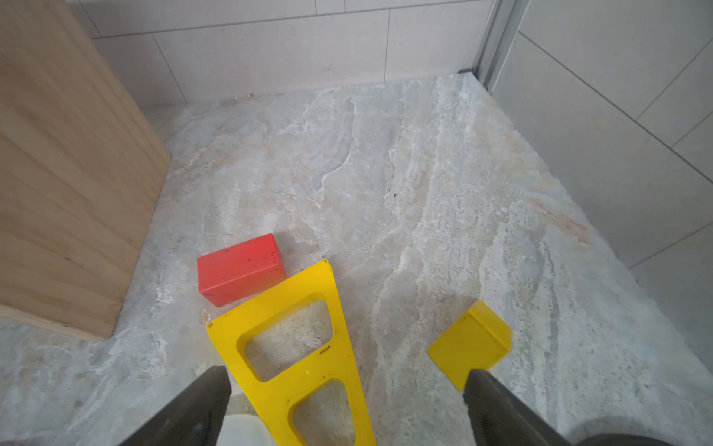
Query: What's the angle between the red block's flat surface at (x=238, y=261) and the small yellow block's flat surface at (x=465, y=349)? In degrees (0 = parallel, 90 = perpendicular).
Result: 47 degrees
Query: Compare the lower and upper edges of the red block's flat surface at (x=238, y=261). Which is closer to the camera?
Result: lower
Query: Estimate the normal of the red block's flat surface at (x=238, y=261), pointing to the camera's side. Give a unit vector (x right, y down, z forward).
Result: [0.00, -0.60, -0.80]
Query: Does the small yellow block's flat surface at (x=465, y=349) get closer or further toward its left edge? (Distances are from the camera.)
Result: further
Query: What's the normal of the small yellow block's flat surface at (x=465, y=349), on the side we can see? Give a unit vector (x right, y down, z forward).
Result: [-0.59, -0.07, -0.80]
